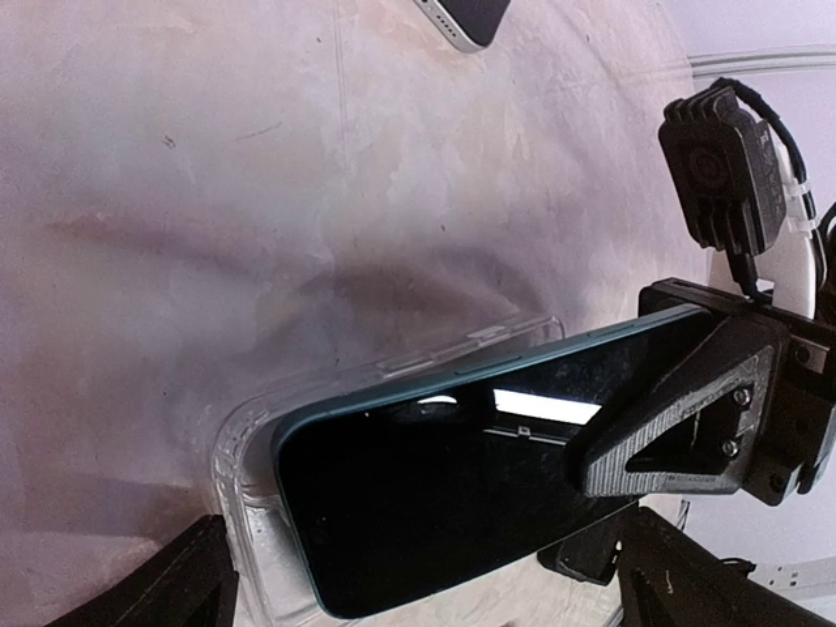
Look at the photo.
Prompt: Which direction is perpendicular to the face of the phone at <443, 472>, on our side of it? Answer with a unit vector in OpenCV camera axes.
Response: (0.36, 0.22, -0.91)

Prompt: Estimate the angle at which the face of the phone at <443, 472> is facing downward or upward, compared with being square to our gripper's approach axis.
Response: 12° upward

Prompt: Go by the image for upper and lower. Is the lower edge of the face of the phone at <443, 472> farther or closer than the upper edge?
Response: Farther

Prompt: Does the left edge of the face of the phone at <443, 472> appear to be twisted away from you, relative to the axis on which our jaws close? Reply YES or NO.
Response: NO

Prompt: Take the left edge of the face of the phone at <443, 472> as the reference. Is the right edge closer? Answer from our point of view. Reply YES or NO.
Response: NO

